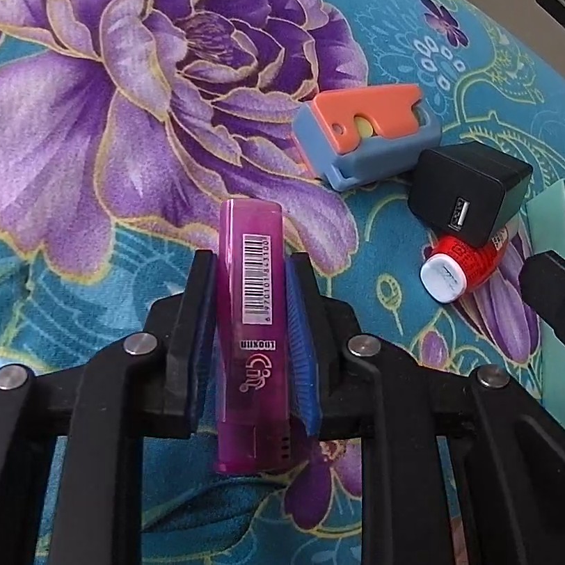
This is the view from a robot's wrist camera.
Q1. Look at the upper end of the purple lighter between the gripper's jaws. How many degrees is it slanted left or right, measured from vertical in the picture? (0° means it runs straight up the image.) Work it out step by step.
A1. Ends: upper [247, 197]; lower [258, 475]
Result: left by 2°

